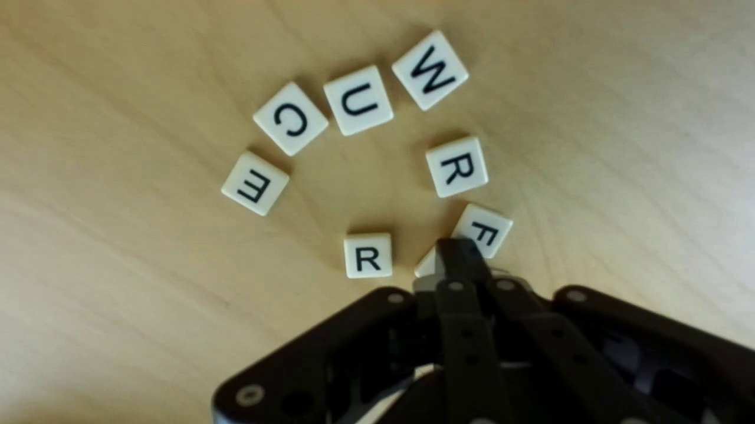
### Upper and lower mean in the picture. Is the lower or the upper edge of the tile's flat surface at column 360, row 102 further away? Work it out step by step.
Normal (right, down, forward): x=0.07, y=0.43, z=-0.90
Result: The lower edge

